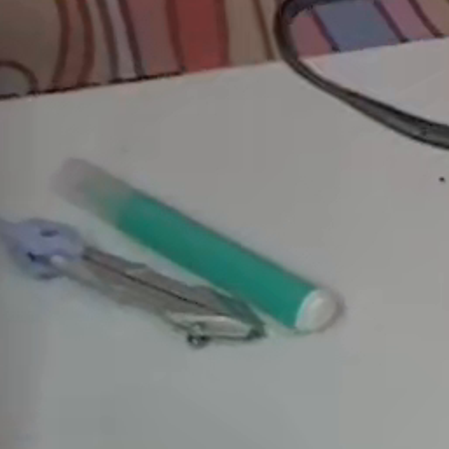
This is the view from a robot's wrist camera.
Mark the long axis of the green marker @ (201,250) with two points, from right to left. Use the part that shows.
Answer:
(332,325) and (60,169)
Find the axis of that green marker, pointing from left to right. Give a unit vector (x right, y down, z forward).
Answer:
x=0.63, y=0.42, z=-0.66
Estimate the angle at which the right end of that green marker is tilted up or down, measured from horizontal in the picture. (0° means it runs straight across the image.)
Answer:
Down by 30 deg
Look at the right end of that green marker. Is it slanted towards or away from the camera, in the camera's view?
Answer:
Towards
